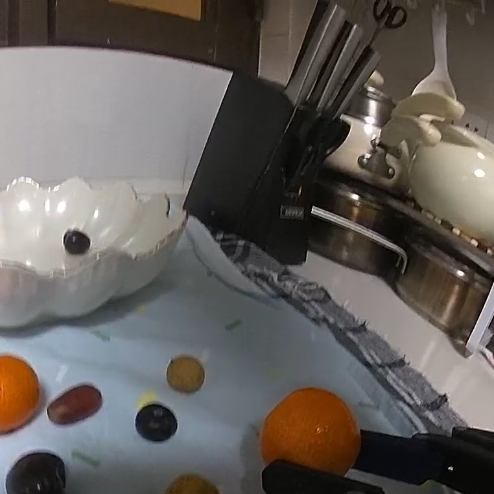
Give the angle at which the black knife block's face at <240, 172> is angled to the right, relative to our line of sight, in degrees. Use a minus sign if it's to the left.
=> -47
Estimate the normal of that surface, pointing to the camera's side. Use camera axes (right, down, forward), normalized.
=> [-0.73, 0.07, -0.68]
